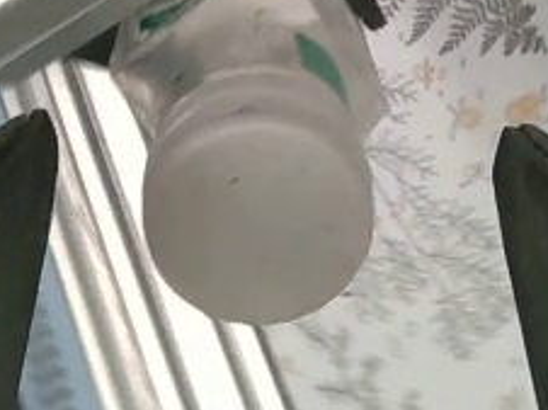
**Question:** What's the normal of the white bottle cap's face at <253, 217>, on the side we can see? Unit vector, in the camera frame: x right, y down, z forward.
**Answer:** [0.06, 0.42, -0.90]

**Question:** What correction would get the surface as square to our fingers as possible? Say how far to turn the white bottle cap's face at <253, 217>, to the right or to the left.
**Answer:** Turn it 5 degrees left.

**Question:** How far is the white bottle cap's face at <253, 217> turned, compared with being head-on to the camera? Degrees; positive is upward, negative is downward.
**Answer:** -26

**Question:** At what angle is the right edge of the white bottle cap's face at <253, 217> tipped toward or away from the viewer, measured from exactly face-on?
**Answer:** 2 degrees away.

